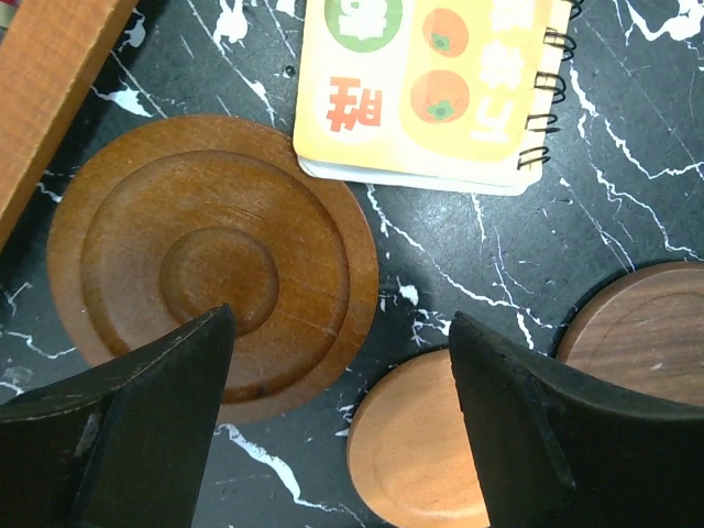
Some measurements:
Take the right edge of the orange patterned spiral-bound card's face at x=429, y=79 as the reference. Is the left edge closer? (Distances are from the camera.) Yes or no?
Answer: Yes
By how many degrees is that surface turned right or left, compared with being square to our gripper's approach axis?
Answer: 6 degrees right
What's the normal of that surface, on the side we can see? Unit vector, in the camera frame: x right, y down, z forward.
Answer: [0.10, 0.17, -0.98]
